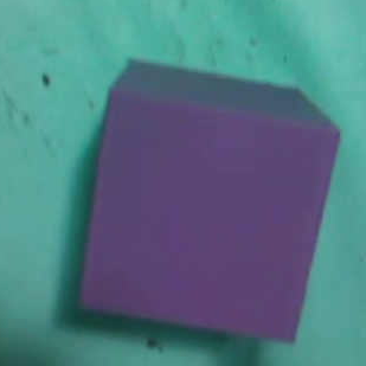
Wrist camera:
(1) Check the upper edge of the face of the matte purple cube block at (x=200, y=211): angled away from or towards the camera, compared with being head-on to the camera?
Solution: Towards.
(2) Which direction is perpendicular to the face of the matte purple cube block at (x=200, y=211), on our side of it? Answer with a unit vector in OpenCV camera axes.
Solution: [-0.02, 0.32, -0.95]
